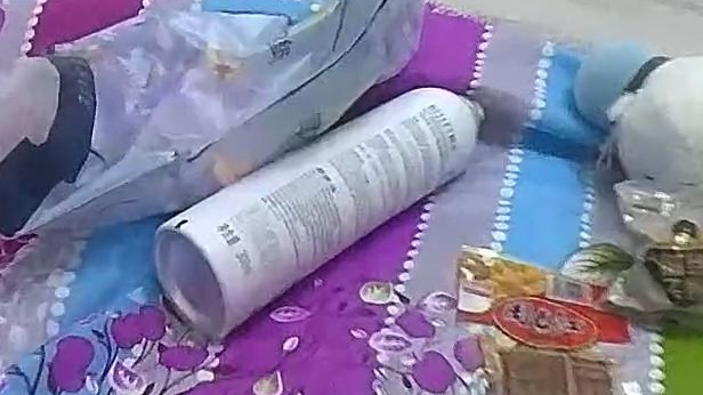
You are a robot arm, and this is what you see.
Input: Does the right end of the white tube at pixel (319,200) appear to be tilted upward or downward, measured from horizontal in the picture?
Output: Upward
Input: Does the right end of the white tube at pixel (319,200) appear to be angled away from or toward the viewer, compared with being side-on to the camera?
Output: Away from the viewer
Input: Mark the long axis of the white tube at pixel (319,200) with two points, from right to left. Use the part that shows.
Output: (479,109) and (166,300)
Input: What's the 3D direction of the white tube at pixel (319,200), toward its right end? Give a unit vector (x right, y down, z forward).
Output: [0.67, -0.39, 0.63]
